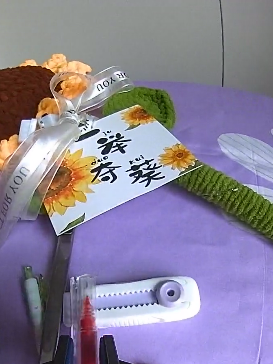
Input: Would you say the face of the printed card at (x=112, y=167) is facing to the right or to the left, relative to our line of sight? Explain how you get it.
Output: Normal (right, down, forward): (-0.09, -0.61, -0.79)
Result: Left.
